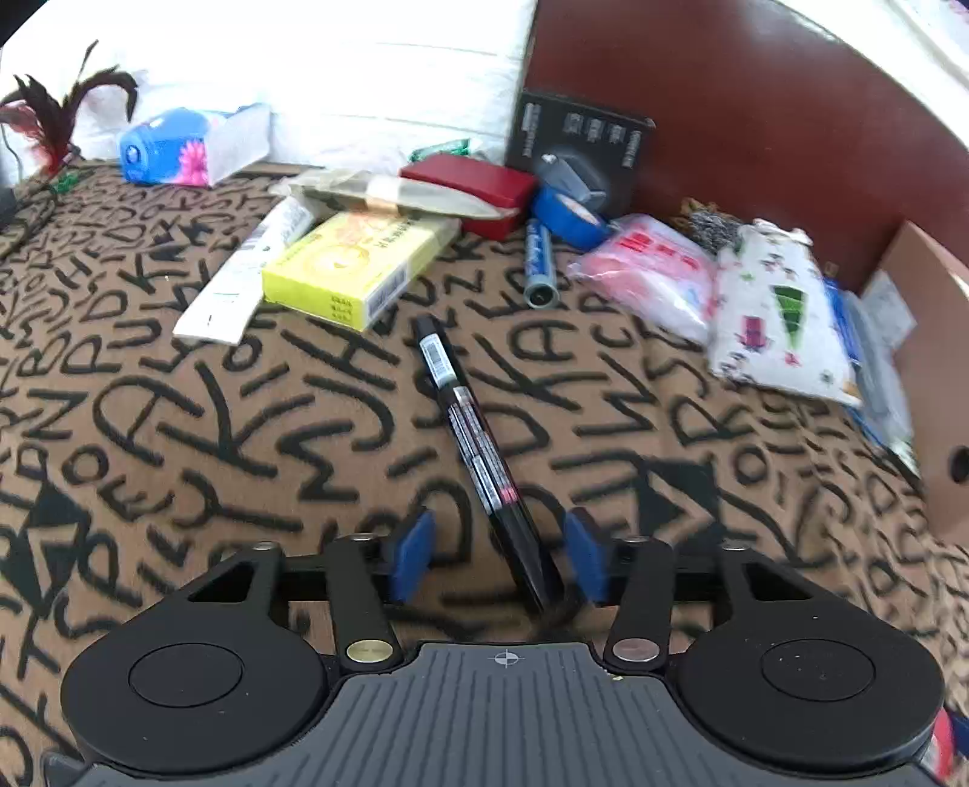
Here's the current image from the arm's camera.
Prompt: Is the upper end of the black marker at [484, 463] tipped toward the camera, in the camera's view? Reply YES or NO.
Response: NO

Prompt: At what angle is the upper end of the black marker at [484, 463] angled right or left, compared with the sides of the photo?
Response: left by 23 degrees

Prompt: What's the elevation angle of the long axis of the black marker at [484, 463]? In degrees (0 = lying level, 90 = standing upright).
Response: 2 degrees

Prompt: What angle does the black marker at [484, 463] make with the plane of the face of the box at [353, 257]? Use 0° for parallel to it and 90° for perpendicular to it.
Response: 3 degrees

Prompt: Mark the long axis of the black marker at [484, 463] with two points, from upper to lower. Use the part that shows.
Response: [422, 315] and [549, 609]

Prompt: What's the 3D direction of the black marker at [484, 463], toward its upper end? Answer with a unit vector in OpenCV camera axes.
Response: x=-0.36, y=-0.77, z=0.53

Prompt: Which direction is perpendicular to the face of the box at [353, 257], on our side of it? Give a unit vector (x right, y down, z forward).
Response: x=0.16, y=-0.65, z=-0.74

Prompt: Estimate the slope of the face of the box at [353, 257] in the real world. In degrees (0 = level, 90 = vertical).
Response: 1 degree

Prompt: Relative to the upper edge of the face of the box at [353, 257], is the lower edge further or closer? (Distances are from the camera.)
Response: closer

